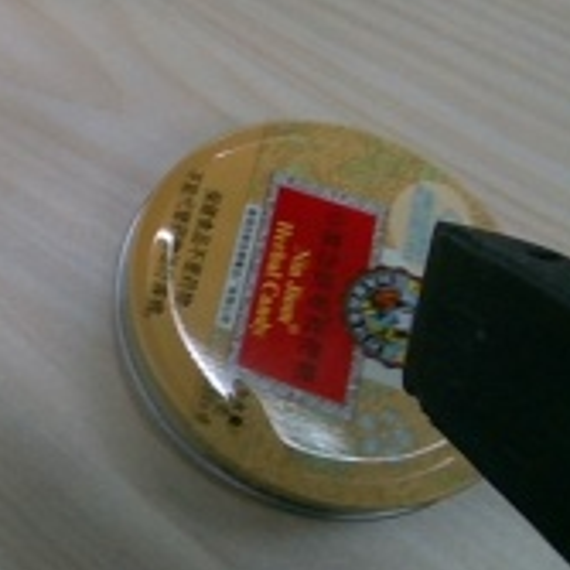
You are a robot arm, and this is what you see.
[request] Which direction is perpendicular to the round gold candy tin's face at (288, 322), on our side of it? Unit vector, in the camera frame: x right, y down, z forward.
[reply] [0.33, -0.32, -0.89]
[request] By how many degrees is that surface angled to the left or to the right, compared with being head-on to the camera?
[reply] 20° to the right
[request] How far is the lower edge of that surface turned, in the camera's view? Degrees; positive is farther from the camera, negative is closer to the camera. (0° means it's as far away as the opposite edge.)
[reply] -17
